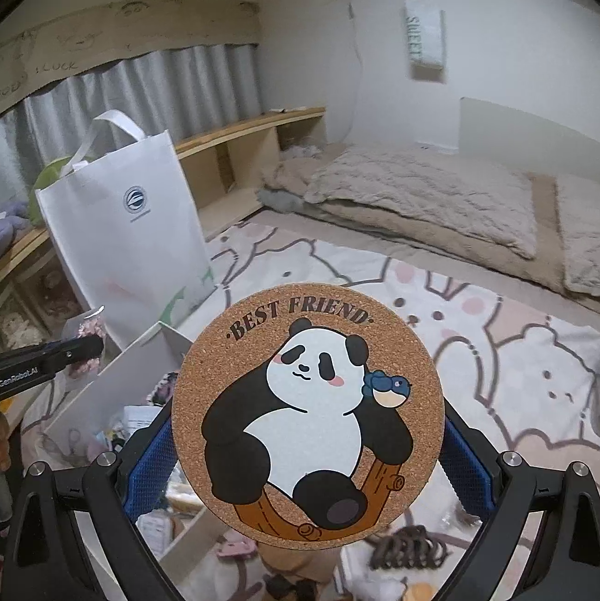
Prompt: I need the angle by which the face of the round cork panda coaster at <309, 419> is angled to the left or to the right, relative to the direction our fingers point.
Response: Right by 1°.

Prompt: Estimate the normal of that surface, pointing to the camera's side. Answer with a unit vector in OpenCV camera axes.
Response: x=-0.02, y=-0.41, z=-0.91

